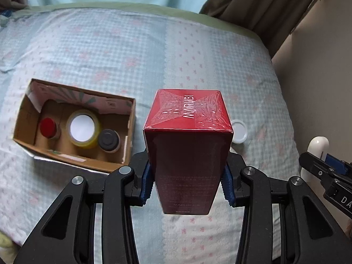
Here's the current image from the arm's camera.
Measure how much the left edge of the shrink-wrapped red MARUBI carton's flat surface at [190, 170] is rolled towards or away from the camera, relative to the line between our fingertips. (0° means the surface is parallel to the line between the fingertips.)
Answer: 0 deg
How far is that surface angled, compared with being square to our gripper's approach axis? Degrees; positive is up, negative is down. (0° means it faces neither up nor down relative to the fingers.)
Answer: -12
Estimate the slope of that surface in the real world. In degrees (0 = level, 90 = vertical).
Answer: 56 deg
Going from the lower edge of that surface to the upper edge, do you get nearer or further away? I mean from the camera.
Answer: nearer
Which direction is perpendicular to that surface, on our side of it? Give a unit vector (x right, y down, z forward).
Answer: x=-0.06, y=0.63, z=-0.77
